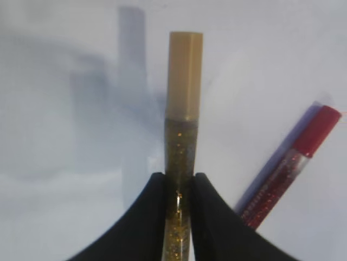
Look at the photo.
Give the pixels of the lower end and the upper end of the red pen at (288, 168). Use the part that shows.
(245, 224) and (334, 109)
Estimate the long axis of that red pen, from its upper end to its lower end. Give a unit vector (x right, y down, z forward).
(-0.53, 0.82, 0.23)
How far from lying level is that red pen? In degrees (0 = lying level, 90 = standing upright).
0°
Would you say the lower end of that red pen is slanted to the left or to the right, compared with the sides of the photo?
left
